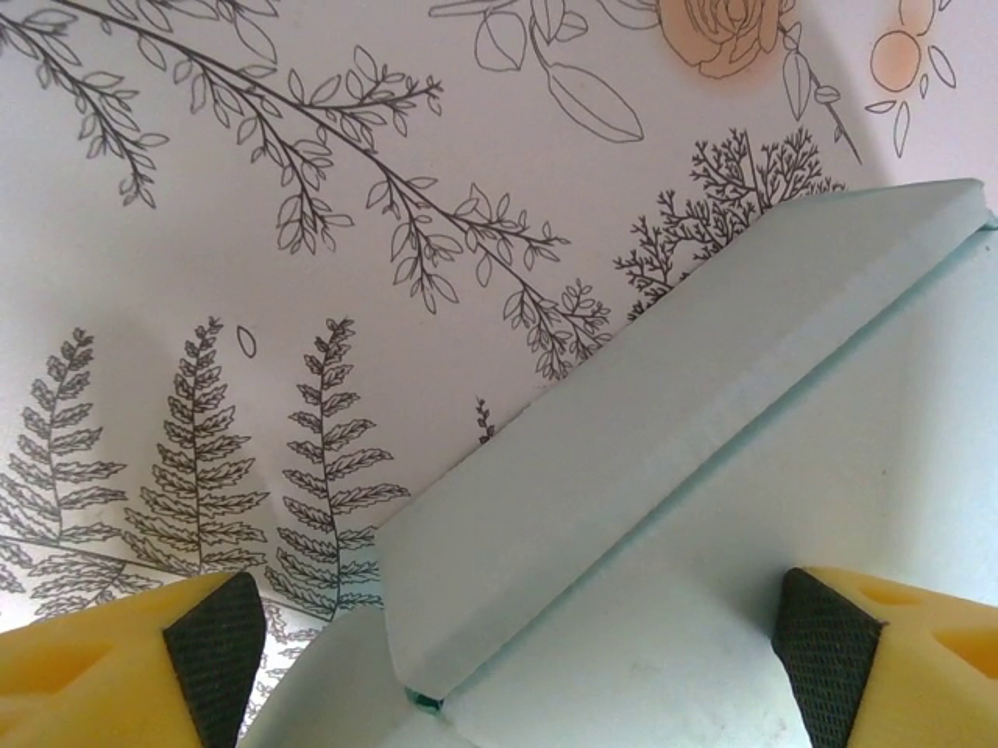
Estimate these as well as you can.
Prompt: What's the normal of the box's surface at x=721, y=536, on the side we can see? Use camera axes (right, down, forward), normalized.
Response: (0.30, 0.23, -0.93)

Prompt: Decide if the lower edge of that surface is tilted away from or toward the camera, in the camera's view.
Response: away

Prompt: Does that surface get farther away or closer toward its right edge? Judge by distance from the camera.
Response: farther away

